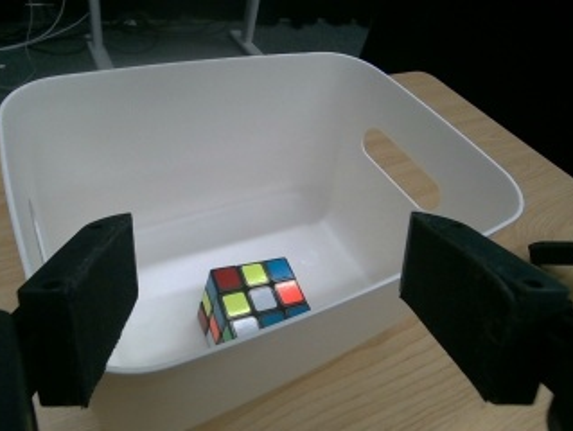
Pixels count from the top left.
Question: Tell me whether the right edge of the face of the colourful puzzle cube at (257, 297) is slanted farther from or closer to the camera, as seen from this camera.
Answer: farther

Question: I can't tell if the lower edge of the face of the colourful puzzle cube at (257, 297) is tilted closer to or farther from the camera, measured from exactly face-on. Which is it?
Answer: closer

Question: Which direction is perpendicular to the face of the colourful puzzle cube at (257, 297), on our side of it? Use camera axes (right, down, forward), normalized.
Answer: (0.27, -0.66, -0.70)

